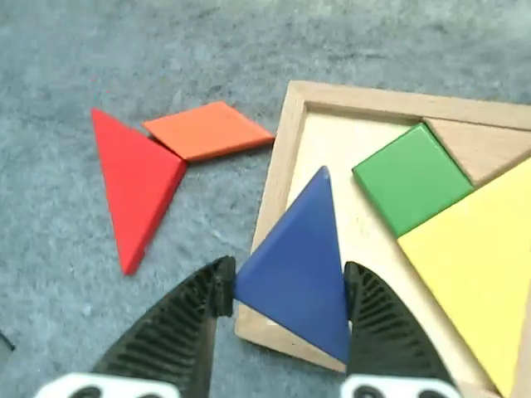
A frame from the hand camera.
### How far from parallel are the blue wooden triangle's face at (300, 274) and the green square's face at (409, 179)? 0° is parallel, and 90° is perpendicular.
29°.

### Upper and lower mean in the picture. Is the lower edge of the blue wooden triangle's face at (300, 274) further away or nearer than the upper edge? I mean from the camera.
Further away.

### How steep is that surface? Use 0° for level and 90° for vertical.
29°.

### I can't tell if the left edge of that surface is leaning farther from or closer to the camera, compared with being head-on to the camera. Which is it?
Closer to the camera.

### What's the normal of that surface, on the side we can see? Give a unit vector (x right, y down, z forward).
x=0.10, y=0.15, z=-0.98

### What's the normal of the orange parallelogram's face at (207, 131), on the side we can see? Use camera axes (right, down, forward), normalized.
x=-0.32, y=-0.10, z=-0.94

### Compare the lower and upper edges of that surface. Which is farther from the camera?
The upper edge.

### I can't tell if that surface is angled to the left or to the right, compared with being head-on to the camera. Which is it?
To the left.

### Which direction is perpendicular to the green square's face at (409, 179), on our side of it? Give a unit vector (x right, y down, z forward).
x=-0.30, y=-0.15, z=-0.94

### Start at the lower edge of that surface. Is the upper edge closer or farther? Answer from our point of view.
Farther.

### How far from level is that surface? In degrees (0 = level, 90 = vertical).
3°.

